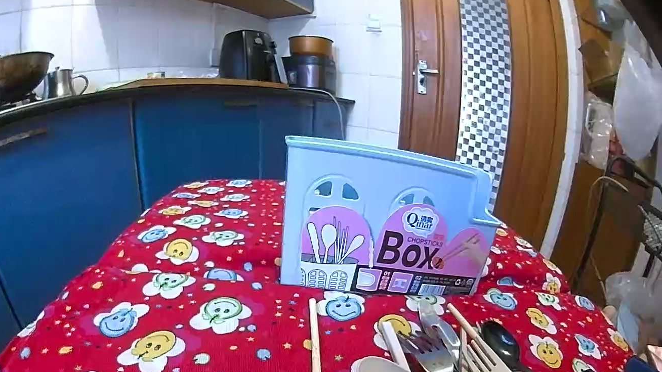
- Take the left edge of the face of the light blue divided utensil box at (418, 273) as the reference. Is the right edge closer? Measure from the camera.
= no
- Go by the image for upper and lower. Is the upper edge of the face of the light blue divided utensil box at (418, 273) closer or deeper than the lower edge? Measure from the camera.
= closer
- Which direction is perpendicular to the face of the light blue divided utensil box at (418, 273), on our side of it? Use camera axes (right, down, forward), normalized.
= (0.16, 0.21, -0.96)
